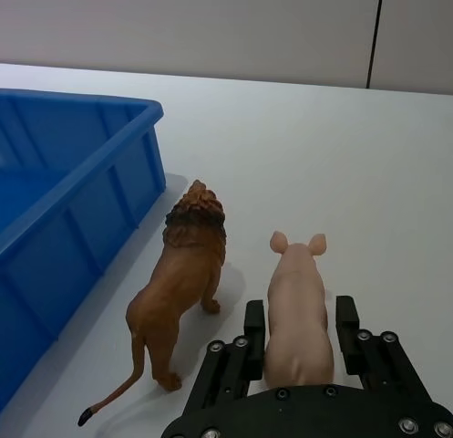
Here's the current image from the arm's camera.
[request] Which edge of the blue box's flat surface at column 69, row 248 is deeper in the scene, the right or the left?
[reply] The right edge.
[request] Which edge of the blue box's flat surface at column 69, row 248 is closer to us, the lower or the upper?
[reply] The upper edge.
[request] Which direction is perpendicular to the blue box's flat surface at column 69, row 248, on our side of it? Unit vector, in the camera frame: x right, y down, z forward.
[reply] x=0.96, y=0.17, z=-0.20
